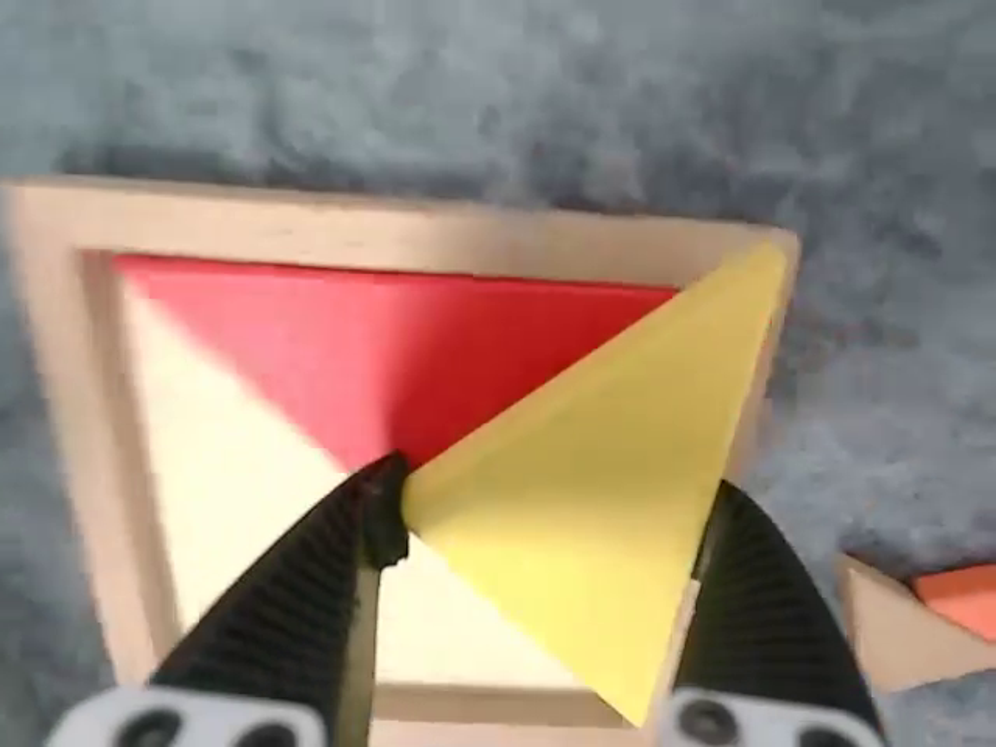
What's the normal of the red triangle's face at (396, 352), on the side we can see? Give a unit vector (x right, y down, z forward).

x=-0.04, y=0.43, z=-0.90

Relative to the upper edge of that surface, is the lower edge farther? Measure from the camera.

yes

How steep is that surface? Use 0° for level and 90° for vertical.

1 degree

